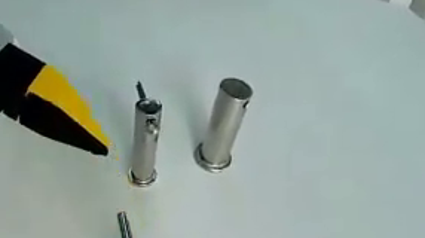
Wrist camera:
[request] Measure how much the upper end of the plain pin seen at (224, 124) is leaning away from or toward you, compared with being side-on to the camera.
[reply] 42 degrees toward.
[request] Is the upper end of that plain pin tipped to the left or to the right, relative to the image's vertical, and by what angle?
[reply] 19 degrees right.
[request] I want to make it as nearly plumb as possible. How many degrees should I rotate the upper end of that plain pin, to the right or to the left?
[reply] 0 degrees.
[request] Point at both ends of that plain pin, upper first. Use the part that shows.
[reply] (239, 78) and (207, 170)
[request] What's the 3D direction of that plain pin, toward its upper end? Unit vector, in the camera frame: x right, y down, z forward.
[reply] [0.22, -0.72, -0.65]
